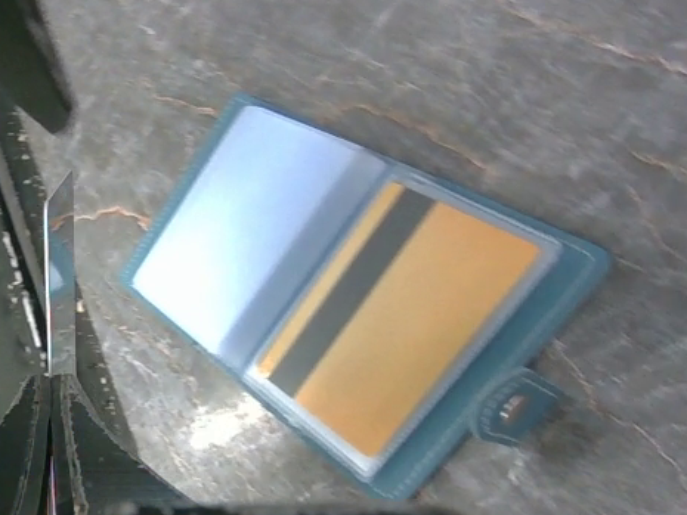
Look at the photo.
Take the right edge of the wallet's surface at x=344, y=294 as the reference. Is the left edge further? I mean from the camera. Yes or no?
Yes
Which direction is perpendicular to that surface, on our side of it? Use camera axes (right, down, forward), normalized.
(-0.31, -0.26, -0.91)
